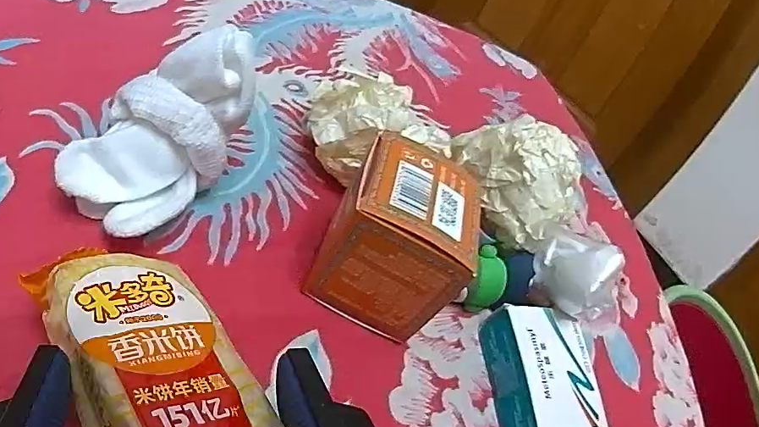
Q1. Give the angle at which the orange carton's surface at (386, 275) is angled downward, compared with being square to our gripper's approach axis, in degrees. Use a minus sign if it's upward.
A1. 33

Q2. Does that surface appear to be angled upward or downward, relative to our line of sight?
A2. downward

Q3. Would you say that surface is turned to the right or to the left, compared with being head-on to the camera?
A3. to the left

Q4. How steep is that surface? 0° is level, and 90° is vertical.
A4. 89°

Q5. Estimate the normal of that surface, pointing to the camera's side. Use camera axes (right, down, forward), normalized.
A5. [-0.19, 0.65, -0.74]

